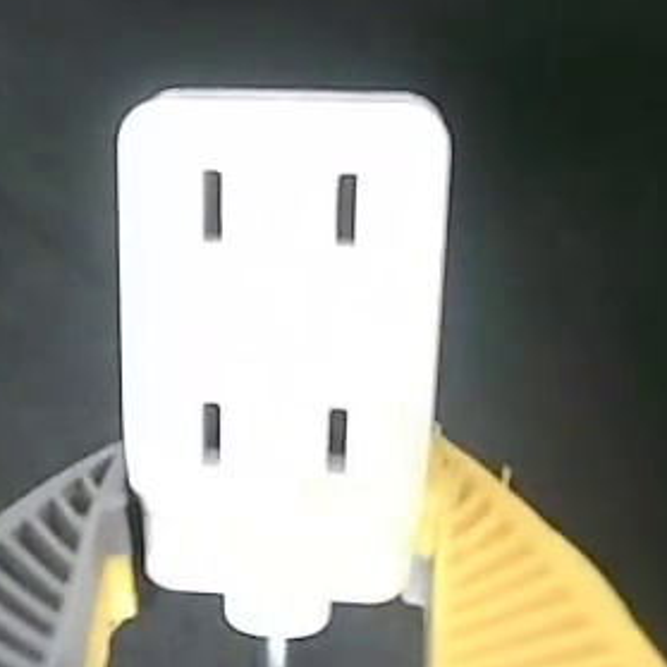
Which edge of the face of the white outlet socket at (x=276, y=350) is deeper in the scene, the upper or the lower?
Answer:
the lower edge
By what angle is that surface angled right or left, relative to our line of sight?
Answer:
left by 5 degrees
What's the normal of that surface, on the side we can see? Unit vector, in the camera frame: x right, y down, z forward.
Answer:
(-0.03, 0.32, -0.95)
